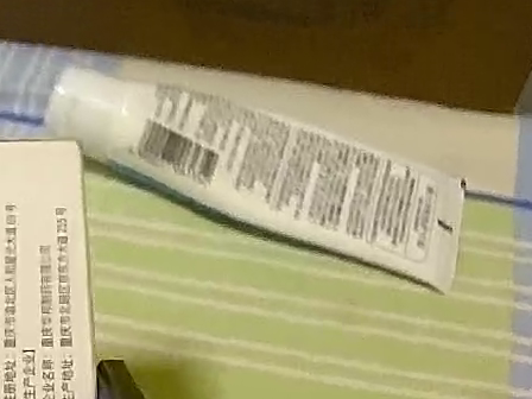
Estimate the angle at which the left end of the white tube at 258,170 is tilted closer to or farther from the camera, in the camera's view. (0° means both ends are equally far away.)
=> Closer by 7 degrees
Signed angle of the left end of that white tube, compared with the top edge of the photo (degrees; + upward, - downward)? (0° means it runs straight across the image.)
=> 19
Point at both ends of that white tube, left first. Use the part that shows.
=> 49,99 and 465,244
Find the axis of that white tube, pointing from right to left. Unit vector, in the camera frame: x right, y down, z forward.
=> (-0.94, -0.32, -0.12)
